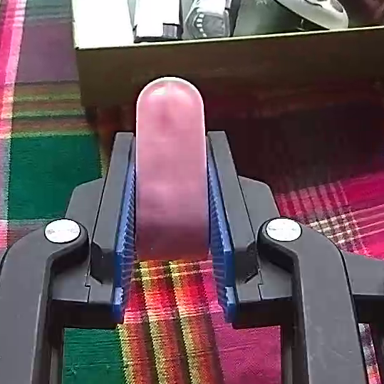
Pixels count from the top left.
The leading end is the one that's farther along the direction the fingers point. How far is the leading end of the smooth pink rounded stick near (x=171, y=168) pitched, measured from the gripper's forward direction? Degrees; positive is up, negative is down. 44
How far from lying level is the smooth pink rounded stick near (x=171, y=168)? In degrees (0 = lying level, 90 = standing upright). 15 degrees.
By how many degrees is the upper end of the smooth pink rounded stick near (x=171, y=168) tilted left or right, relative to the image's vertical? Right by 1 degree.
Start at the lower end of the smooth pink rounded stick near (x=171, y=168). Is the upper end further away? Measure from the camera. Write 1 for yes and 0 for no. 1
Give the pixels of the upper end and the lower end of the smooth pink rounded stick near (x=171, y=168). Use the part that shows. (x=172, y=77) and (x=168, y=260)
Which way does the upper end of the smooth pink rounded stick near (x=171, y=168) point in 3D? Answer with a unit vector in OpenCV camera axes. x=0.00, y=-0.99, z=0.17
